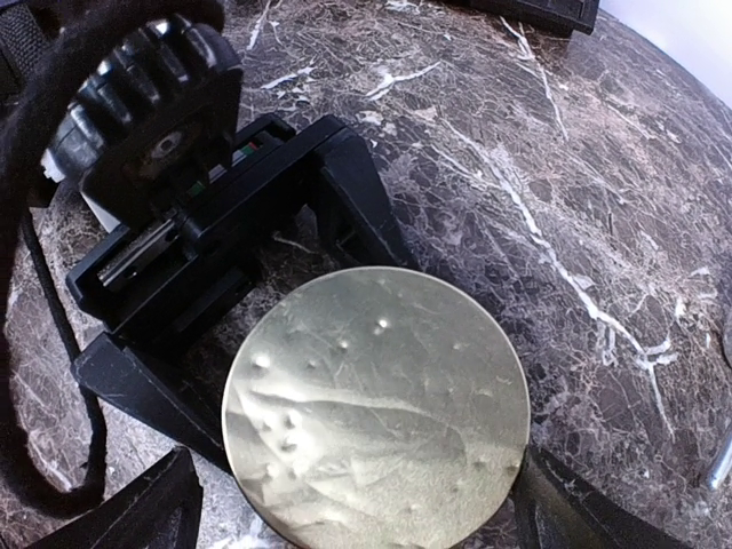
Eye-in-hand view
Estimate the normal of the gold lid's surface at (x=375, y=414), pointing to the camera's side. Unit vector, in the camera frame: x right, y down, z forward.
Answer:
[-0.01, -0.42, -0.91]
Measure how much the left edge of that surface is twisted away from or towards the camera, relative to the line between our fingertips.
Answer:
Away from the camera by 1°
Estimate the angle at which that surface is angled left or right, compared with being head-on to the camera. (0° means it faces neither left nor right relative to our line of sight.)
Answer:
Right by 1°
